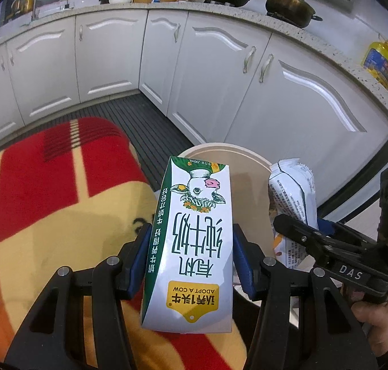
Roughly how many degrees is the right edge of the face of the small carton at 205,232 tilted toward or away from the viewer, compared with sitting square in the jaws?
Away from the viewer by 11 deg.
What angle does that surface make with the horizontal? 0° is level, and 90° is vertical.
4 deg.
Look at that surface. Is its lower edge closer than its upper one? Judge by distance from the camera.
Yep.
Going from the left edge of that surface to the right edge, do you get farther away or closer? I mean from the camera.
Farther away.
